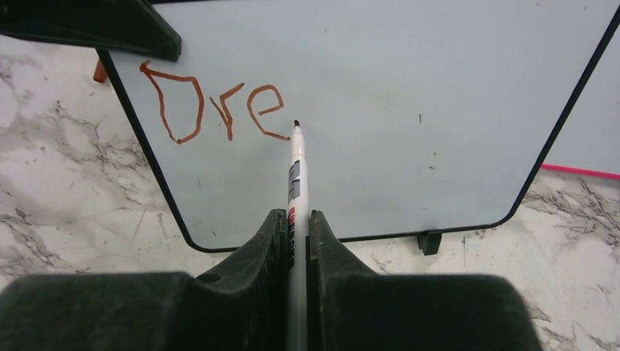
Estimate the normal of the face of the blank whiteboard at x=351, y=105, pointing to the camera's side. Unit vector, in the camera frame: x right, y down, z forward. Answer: (0.06, 0.60, -0.80)
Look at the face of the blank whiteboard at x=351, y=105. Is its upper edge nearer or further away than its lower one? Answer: Nearer
